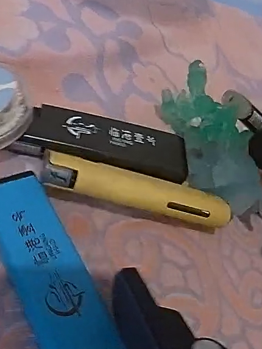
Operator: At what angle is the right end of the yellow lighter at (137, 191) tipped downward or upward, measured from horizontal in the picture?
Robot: down by 16°
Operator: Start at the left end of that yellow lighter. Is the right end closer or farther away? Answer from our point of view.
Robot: farther away
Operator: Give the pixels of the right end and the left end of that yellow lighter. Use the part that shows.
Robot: (231, 218) and (42, 165)
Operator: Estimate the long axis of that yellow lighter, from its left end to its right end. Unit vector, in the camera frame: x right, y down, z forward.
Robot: [0.90, 0.26, 0.36]
